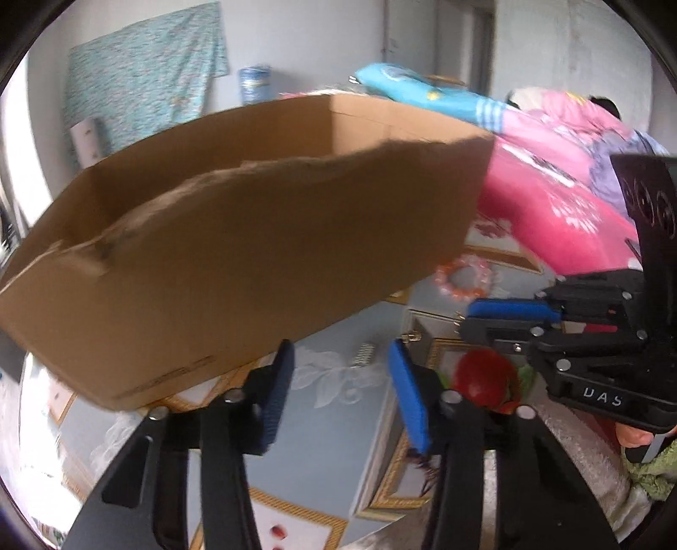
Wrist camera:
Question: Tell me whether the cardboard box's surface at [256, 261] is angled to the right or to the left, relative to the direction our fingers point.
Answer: right

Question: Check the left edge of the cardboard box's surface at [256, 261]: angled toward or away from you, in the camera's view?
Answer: toward

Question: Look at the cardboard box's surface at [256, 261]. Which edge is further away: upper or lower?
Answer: lower

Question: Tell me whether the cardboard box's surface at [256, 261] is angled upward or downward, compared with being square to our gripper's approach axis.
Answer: down

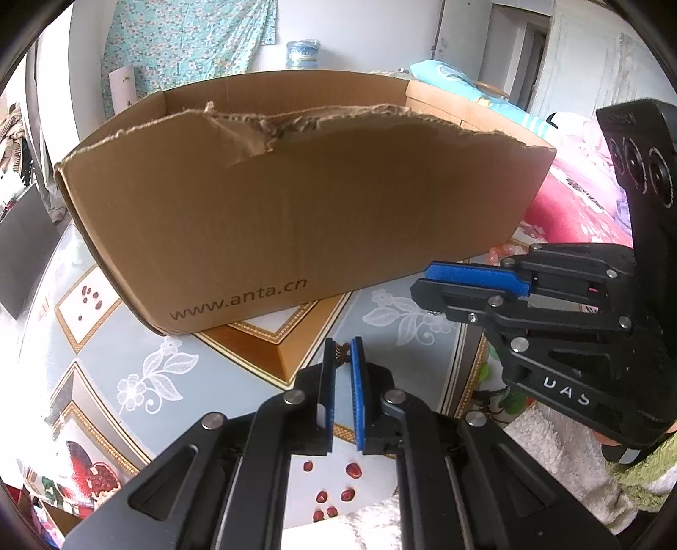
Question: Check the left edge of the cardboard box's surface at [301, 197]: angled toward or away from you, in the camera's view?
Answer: toward

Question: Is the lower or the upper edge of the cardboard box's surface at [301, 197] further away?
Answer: lower

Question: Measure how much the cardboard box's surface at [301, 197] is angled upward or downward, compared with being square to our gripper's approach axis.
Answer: 39 degrees down

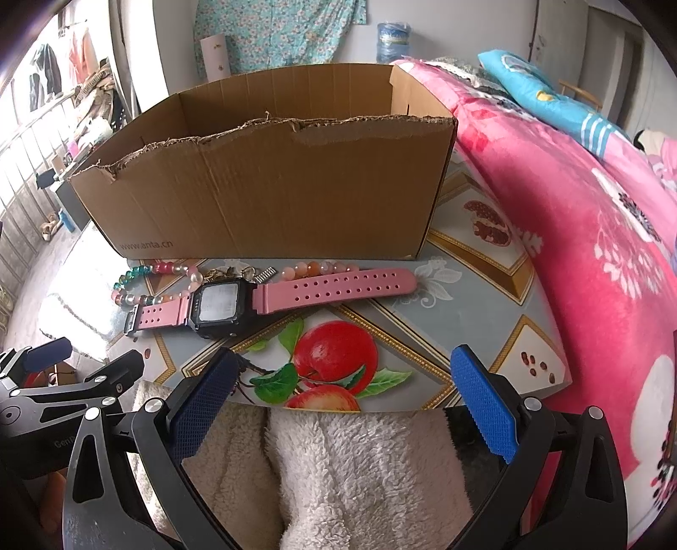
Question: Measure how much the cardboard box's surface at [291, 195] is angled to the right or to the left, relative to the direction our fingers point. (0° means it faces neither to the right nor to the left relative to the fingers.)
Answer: 2 degrees left

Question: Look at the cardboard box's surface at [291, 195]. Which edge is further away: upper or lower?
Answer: lower

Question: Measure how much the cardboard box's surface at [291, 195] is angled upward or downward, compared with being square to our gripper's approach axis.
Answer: 40 degrees down

